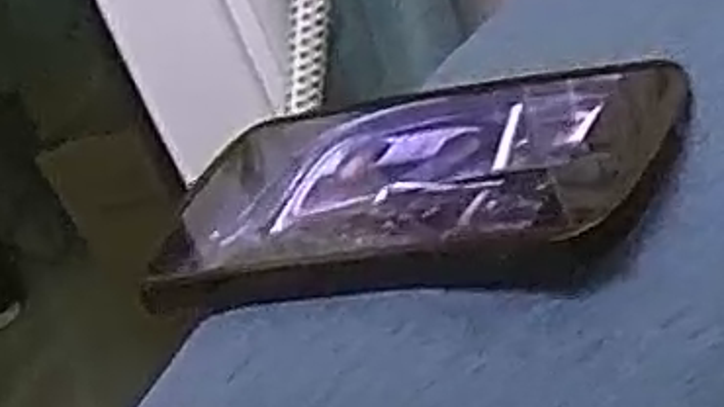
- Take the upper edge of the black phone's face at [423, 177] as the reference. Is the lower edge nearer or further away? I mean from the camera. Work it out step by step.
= Normal (right, down, forward): [-0.40, -0.78, -0.48]
Result: nearer
